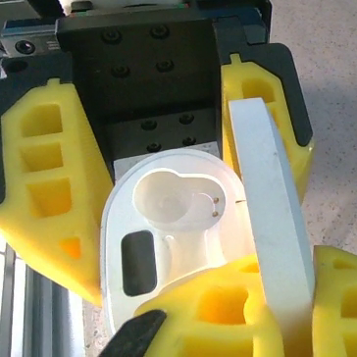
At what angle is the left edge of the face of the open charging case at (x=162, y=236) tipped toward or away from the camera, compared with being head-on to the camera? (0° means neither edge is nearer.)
11° away
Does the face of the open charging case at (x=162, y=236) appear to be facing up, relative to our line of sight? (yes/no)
Yes
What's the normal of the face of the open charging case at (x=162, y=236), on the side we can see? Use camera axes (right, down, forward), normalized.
[-0.14, -0.35, -0.93]
